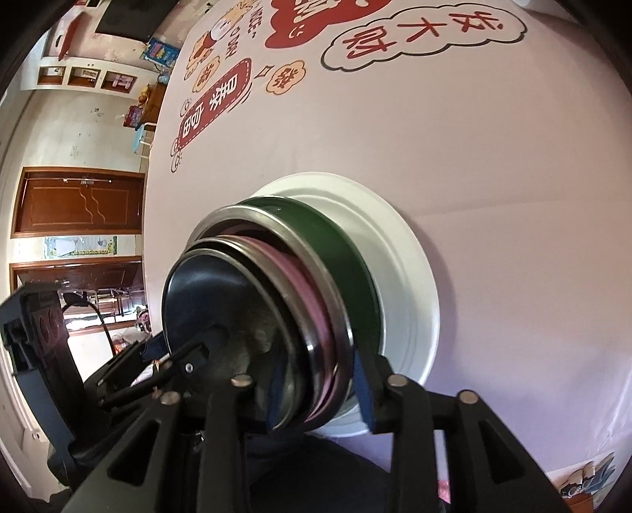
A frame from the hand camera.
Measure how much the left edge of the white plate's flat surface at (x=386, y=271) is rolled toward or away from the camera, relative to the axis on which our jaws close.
36° away.
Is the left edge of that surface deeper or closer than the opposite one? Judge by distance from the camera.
Deeper.
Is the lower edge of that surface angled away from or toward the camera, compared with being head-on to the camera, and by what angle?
6° away.
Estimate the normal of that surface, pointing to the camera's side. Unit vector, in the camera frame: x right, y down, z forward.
x=-0.59, y=0.05, z=-0.81
